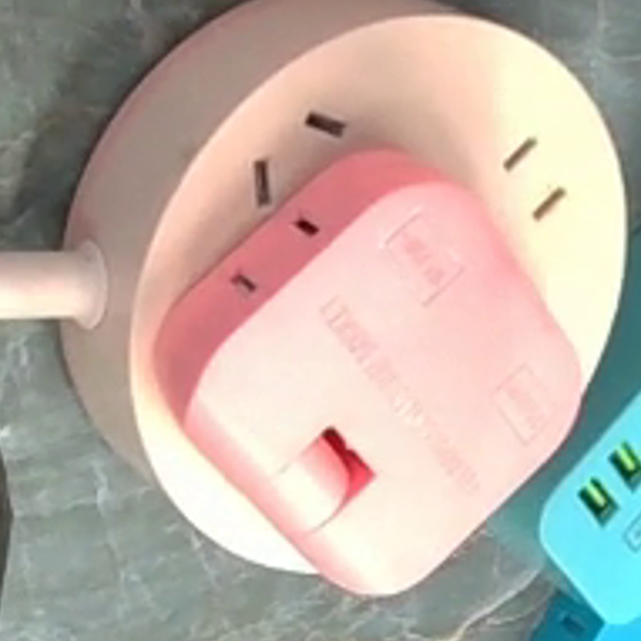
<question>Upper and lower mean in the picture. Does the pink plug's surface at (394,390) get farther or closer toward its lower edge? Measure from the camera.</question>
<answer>Farther</answer>
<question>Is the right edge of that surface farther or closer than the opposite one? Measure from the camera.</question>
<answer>Farther</answer>
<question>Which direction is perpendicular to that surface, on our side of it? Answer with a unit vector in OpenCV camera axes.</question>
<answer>x=0.46, y=0.37, z=-0.80</answer>
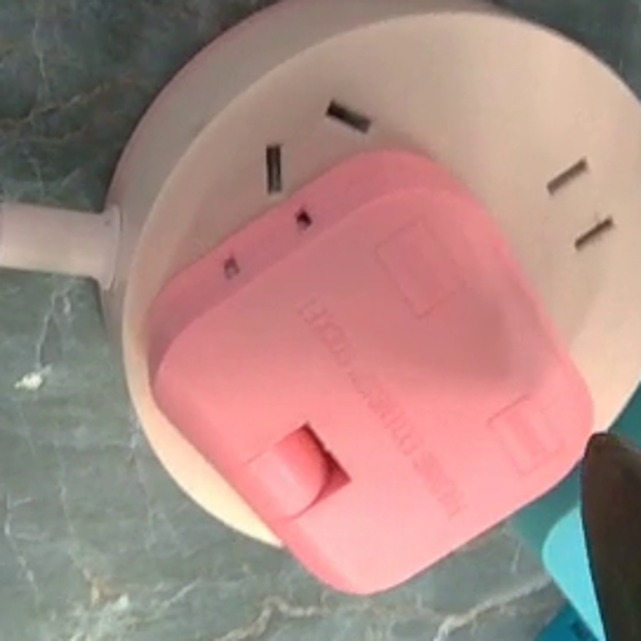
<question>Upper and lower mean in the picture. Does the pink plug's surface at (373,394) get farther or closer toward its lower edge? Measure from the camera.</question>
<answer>Farther</answer>
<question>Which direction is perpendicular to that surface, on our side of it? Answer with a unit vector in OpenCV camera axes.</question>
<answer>x=0.23, y=0.44, z=-0.87</answer>
